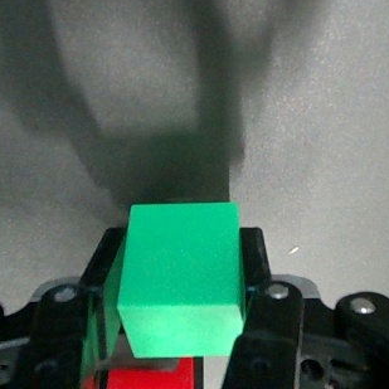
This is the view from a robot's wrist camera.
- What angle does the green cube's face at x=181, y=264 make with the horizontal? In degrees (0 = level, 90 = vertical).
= 85 degrees.
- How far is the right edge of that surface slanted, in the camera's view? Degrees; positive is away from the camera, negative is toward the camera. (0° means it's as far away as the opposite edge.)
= -3
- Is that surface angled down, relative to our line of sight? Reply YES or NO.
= NO
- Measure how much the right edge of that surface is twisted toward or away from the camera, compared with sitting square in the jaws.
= 1 degree away.
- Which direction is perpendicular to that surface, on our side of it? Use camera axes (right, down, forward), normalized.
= x=-0.03, y=-0.67, z=-0.74
